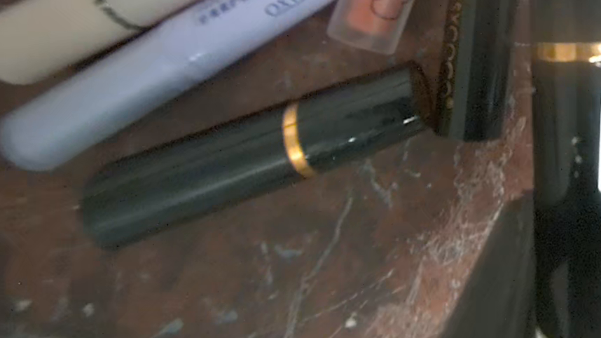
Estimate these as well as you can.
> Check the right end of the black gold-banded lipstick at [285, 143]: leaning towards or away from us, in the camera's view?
towards us
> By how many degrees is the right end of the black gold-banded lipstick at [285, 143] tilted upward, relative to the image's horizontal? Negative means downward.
21
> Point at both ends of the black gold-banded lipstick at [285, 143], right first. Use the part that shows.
[428, 88] and [80, 222]
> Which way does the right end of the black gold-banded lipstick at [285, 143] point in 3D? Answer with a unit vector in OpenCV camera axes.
(0.86, -0.26, -0.45)
